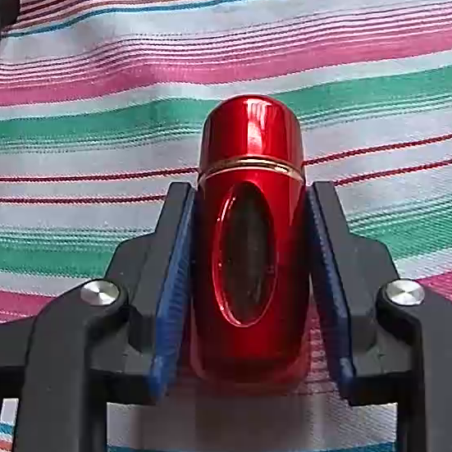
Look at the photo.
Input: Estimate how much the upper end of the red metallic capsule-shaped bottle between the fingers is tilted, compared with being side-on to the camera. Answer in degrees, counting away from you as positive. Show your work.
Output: Ends: upper x=253, y=96; lower x=247, y=386
Axis, lower to upper (right, down, forward): [0.04, -0.97, 0.22]
Result: 12
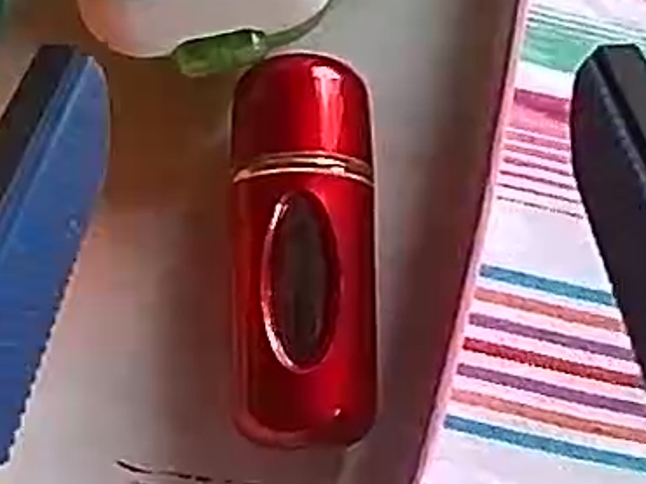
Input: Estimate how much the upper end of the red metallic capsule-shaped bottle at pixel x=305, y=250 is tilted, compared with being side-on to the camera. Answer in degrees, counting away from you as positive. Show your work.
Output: Ends: upper x=304, y=53; lower x=307, y=444
Axis, lower to upper (right, down, forward): [-0.01, -0.97, 0.25]
Result: 14
